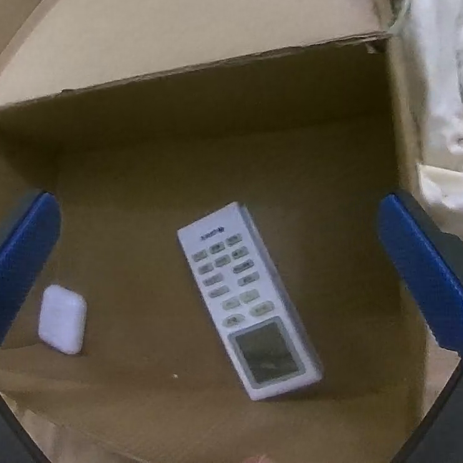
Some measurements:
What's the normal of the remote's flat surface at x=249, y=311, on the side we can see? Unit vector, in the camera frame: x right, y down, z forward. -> (-0.36, -0.01, -0.93)
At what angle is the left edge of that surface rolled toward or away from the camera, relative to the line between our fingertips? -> 23 deg away from the camera
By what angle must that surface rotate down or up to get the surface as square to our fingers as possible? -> turn it 37 deg down
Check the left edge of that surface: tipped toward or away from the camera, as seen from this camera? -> away from the camera
